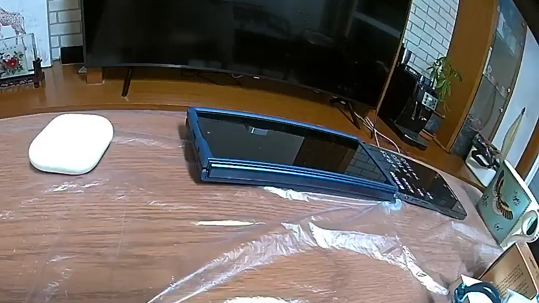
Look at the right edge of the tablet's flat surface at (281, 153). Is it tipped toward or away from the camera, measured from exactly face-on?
away from the camera
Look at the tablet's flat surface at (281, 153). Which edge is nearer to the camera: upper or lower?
the lower edge
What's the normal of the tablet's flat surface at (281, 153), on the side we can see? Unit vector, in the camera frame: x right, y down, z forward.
x=0.33, y=-0.80, z=-0.50
